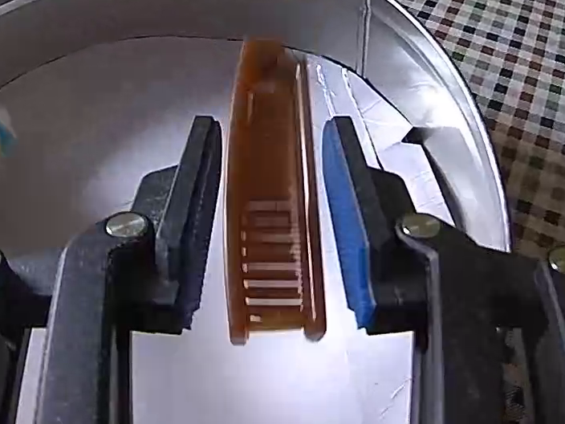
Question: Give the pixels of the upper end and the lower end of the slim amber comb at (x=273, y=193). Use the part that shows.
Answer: (x=275, y=40) and (x=271, y=344)

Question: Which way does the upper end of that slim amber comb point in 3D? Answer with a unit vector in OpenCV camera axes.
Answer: [0.00, -0.95, 0.30]

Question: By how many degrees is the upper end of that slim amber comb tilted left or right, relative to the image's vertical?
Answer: Right by 1°.

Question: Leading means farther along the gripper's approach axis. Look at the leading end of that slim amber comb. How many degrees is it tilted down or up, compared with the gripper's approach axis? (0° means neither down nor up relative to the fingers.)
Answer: Up by 34°.

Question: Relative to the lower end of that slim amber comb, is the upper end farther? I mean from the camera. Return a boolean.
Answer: True

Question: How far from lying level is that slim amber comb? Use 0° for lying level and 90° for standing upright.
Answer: 12°.

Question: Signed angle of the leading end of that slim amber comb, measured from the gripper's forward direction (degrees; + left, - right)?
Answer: -1

